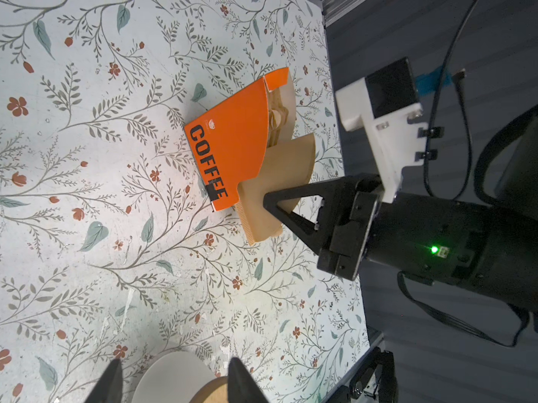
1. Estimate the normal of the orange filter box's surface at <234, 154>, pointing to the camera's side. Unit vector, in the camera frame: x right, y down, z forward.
x=-0.46, y=0.39, z=-0.80
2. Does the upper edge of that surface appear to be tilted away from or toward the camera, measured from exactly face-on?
toward
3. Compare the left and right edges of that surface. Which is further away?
left
